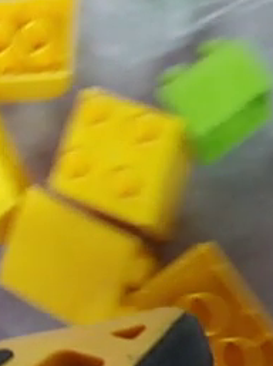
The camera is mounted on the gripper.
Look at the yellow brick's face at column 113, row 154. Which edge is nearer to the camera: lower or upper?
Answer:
Lower.
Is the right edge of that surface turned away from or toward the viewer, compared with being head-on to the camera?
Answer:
Toward.
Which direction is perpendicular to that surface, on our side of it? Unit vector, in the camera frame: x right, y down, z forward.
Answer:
x=-0.20, y=-0.18, z=-0.96
